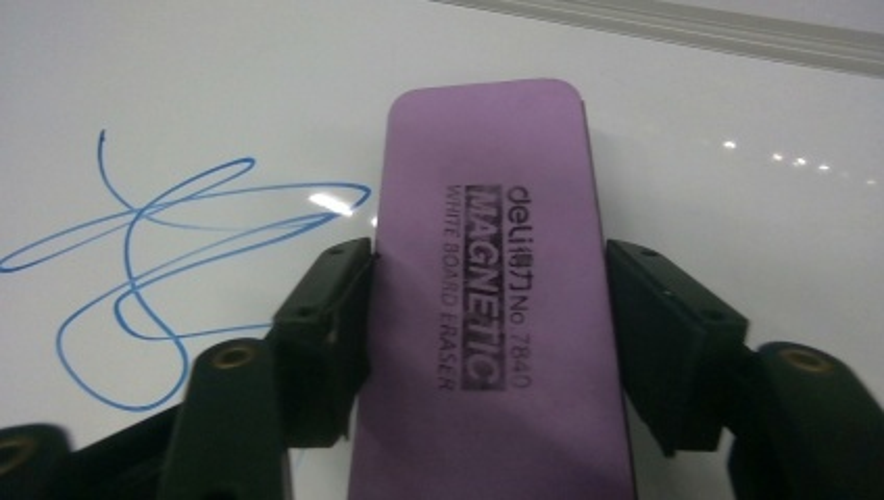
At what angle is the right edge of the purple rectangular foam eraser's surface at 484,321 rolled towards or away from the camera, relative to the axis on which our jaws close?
Towards by 7 degrees.
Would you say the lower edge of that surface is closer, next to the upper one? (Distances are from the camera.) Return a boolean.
True
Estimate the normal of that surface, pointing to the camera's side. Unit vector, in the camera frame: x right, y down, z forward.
x=-0.12, y=-0.35, z=-0.93
